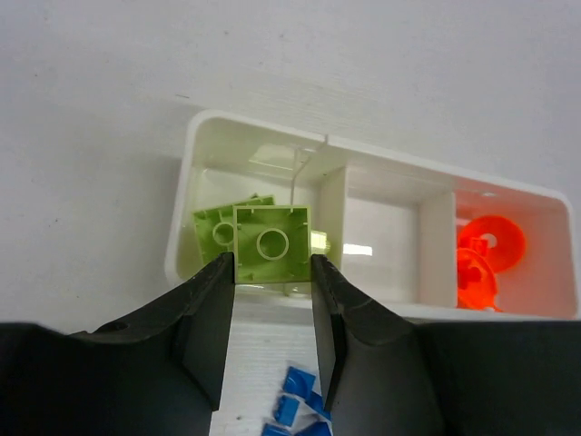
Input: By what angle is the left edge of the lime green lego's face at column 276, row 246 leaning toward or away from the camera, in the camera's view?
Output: 2 deg away
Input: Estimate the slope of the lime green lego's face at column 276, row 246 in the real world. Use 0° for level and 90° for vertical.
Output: 19 deg
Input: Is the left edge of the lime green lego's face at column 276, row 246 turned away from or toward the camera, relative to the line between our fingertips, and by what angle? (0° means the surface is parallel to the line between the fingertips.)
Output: 1 deg toward
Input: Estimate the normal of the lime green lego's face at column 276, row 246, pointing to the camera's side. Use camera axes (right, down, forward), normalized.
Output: x=0.00, y=-0.10, z=-1.00
